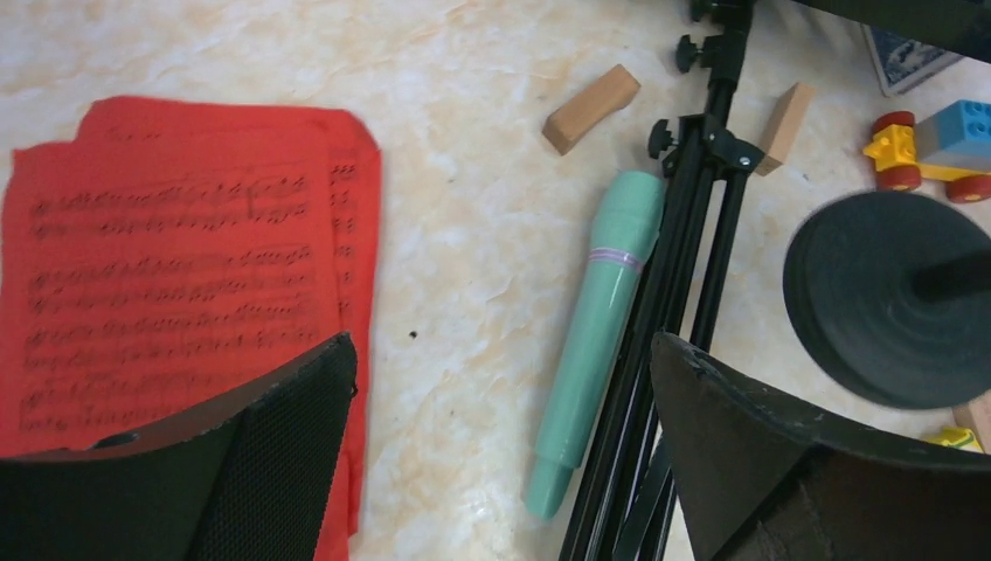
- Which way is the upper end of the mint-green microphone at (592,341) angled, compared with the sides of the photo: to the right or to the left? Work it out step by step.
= Ends: upper (643,172); lower (539,516)
Result: to the right
